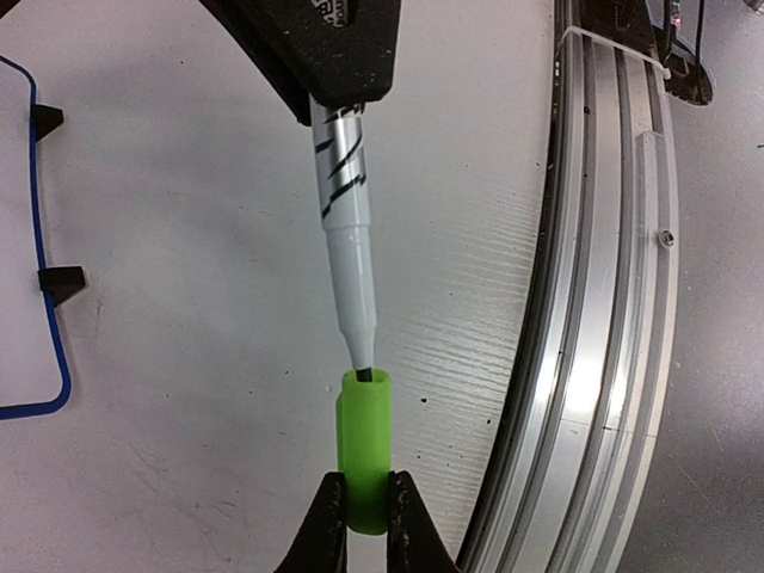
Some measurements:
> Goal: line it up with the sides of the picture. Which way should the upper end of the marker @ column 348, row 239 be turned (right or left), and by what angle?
Turn it right by 6°.
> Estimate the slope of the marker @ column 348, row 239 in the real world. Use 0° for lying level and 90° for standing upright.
26°.
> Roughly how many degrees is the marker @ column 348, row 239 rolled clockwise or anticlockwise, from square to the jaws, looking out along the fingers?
Anticlockwise by 6°.
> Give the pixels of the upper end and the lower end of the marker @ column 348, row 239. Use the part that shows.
column 332, row 96 and column 365, row 382
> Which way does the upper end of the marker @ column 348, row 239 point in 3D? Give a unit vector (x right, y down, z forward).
[-0.10, -0.97, -0.23]
